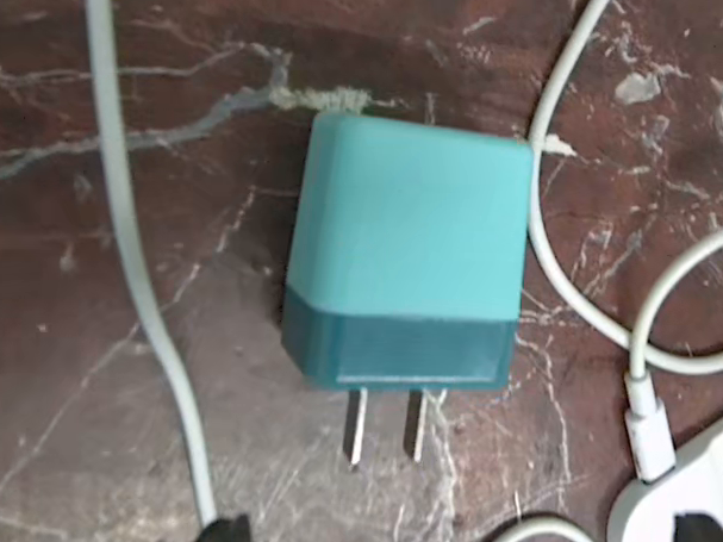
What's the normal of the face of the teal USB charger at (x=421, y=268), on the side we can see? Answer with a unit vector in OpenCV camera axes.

[0.31, 0.19, -0.93]

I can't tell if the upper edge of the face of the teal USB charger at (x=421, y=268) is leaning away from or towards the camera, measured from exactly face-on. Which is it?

Towards.

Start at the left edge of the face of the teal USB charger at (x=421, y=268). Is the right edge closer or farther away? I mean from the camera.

Farther away.

